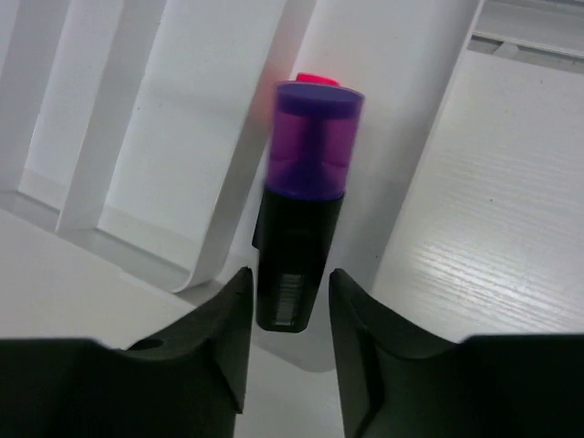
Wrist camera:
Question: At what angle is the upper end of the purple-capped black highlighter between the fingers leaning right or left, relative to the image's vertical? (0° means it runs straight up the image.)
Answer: right by 9 degrees

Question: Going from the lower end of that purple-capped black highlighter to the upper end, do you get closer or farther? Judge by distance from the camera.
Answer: closer

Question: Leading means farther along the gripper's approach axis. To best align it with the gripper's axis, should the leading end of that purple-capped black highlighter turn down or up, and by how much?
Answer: turn it down by 57 degrees

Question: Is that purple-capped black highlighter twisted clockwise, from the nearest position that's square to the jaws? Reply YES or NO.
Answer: YES

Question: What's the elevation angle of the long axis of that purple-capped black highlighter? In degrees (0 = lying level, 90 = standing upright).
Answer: 11 degrees

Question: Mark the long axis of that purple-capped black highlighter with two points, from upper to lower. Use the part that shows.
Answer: (320, 83) and (281, 332)

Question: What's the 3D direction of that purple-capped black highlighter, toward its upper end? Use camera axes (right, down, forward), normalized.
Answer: [0.14, -0.96, -0.26]

